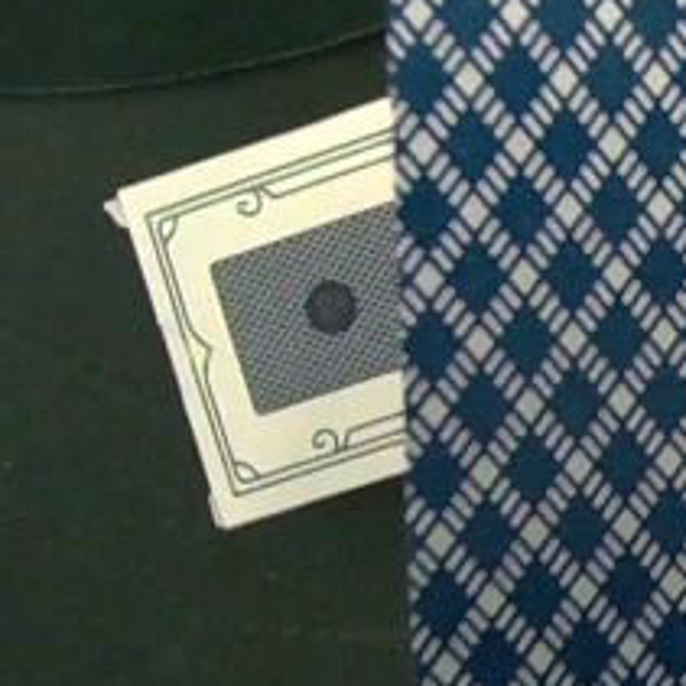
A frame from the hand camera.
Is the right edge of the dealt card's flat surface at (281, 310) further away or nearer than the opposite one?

nearer

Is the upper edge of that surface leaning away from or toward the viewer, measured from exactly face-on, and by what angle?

4 degrees toward

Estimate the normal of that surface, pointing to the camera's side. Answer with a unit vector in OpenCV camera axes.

[-0.54, 0.08, -0.84]

